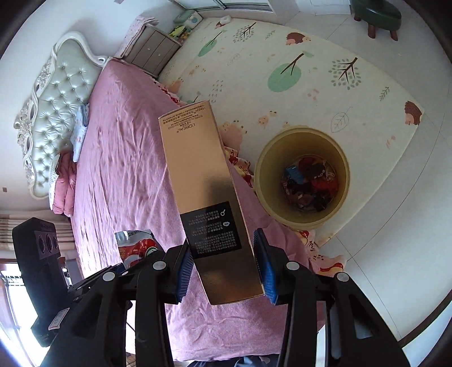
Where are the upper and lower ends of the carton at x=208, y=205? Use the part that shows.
x=184, y=106 and x=238, y=302
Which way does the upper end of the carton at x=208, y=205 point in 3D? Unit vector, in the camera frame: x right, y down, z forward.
[-0.27, -0.95, 0.17]
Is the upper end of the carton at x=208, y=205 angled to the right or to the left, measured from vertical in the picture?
Left
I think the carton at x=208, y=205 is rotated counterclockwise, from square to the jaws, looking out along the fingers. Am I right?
Yes
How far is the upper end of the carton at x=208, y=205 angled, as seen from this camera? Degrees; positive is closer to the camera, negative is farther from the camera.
-6
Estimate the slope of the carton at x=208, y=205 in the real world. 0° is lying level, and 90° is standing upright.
4 deg
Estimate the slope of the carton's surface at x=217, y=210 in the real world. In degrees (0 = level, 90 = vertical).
33 deg
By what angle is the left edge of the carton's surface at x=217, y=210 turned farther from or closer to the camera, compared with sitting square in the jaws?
1 deg farther
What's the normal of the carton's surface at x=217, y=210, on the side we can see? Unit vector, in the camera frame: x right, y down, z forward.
[-0.01, -0.17, -0.98]
